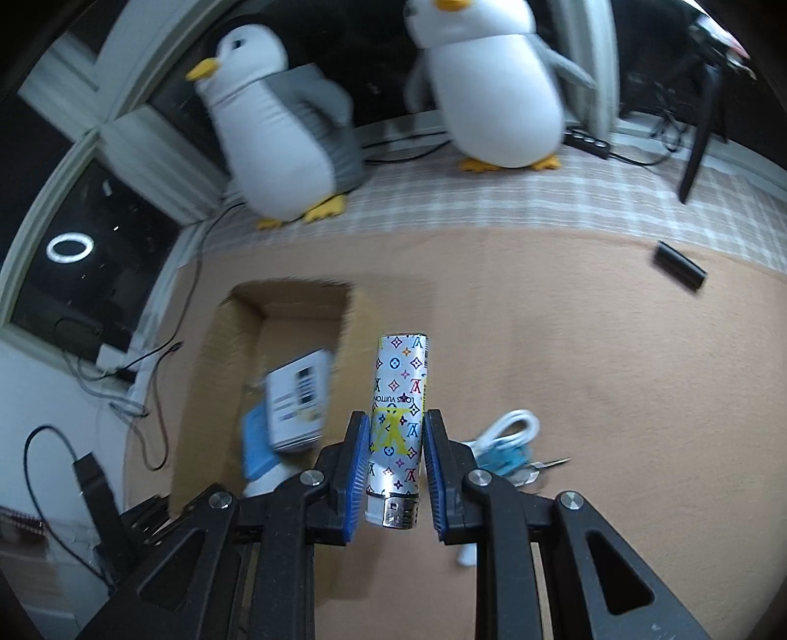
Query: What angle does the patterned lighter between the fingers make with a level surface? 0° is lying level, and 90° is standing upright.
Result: 2°
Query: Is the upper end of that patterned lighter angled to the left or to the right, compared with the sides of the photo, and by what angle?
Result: 4° right
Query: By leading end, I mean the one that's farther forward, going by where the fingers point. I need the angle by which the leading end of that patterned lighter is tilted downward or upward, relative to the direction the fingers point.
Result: 57° up
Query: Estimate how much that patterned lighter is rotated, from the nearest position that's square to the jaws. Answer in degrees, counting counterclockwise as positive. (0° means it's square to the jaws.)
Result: -5
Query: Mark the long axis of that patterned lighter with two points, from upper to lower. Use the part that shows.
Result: x=403, y=332 and x=389, y=527
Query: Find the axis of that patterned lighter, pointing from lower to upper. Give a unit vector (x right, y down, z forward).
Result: [0.07, -0.92, 0.38]
